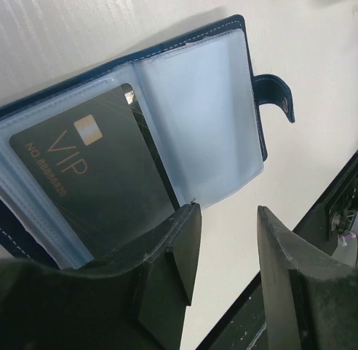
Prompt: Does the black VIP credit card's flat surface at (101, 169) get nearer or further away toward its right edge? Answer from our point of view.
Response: further away

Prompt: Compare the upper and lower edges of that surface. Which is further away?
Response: the lower edge

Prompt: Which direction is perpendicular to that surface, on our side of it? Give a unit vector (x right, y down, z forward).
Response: x=0.64, y=0.23, z=-0.73

